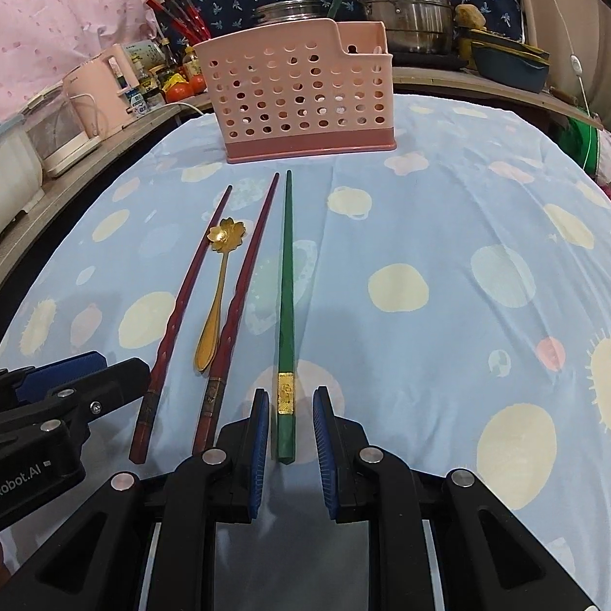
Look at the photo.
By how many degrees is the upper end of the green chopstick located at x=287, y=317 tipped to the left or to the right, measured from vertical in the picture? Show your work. Ends: upper x=289, y=170; lower x=285, y=464
Result: to the right by 1 degree
